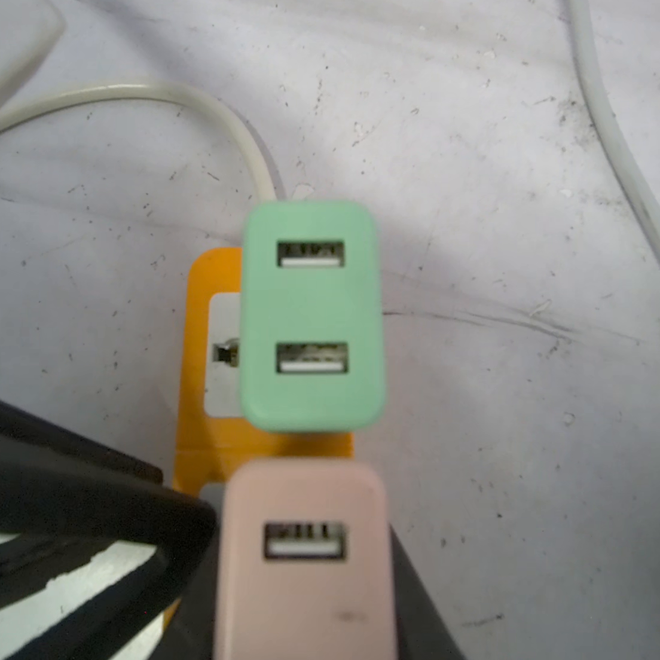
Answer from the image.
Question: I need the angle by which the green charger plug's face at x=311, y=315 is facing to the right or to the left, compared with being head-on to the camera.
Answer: 2° right

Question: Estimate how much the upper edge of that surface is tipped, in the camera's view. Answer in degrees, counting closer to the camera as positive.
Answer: -16

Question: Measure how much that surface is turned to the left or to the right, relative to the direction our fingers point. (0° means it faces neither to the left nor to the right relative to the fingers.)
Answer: 0°

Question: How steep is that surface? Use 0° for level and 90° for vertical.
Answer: 1°

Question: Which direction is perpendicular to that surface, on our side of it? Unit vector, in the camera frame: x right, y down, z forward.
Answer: (0.08, -0.24, -0.97)

